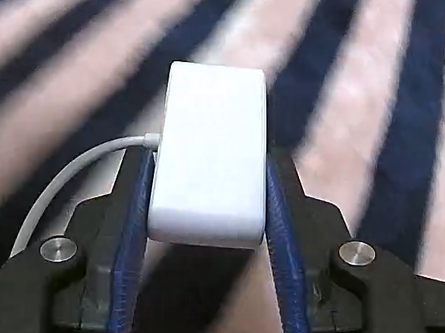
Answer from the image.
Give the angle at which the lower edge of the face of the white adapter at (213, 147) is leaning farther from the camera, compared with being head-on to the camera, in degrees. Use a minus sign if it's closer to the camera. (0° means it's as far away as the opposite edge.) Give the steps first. Normal (right, down, forward): x=0.08, y=-0.50, z=-0.86
Result: -32
